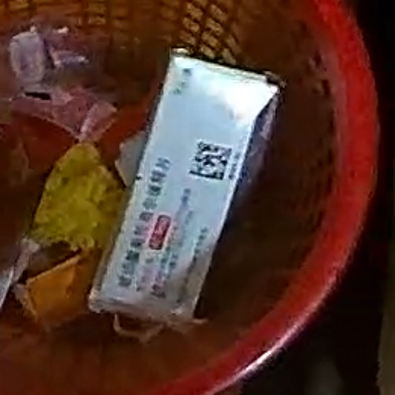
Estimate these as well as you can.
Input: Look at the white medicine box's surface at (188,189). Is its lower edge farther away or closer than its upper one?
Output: Farther away
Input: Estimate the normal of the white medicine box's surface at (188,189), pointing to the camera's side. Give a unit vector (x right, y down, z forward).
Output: x=0.00, y=0.20, z=-0.98
